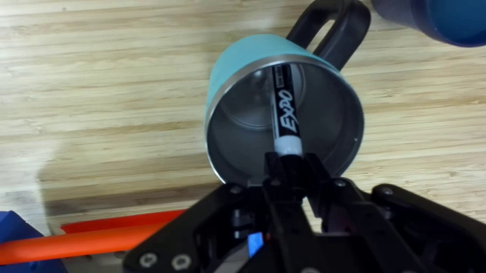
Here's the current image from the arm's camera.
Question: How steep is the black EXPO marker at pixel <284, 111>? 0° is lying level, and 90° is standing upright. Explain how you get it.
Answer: Ends: upper <280, 64>; lower <288, 157>
Axis, lower to upper (right, down, forward): x=0.00, y=-0.86, z=0.52
Up: x=0.07, y=0.44, z=-0.89
Result: 57 degrees.

